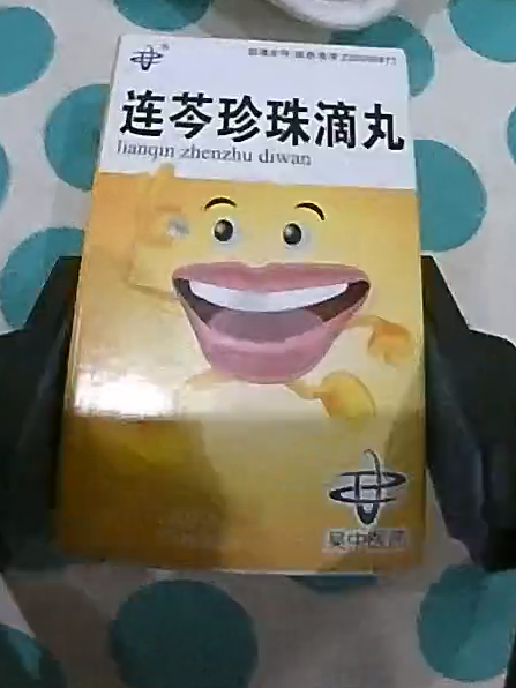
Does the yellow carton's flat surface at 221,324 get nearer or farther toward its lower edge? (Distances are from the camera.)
Nearer

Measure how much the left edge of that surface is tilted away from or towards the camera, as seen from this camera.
0°

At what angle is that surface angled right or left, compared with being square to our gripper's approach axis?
2° right

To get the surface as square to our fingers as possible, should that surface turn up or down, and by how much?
Turn it 43° down

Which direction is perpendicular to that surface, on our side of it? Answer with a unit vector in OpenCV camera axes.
(0.05, -0.14, -0.99)

